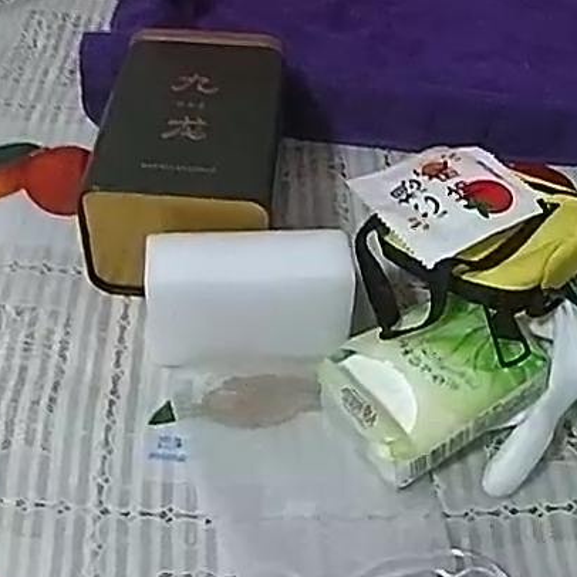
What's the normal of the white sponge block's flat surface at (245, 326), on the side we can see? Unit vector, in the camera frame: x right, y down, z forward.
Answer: [0.07, 0.54, -0.84]
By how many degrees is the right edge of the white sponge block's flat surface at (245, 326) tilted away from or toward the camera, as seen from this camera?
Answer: 2° away
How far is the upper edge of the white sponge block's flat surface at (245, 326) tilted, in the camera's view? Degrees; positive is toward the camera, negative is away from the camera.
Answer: 35
